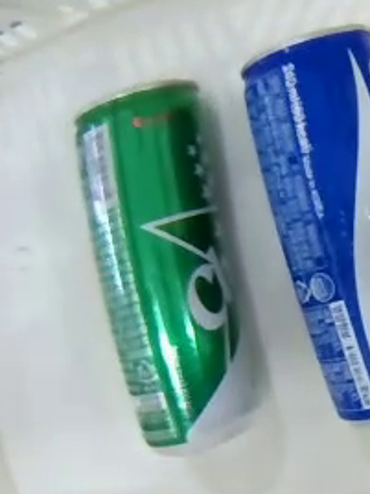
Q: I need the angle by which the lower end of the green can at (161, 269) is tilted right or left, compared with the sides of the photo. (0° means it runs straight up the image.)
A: 11° right
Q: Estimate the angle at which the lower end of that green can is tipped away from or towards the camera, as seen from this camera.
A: 0°
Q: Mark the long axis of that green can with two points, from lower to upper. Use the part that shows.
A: (204, 447) and (137, 87)
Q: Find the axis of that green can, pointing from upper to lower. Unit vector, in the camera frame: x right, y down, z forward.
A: [0.21, 0.98, -0.01]
